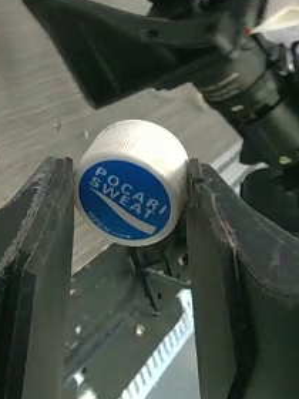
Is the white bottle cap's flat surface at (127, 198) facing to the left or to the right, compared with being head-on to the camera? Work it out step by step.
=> Normal (right, down, forward): x=-0.25, y=0.50, z=-0.83
Result: Left
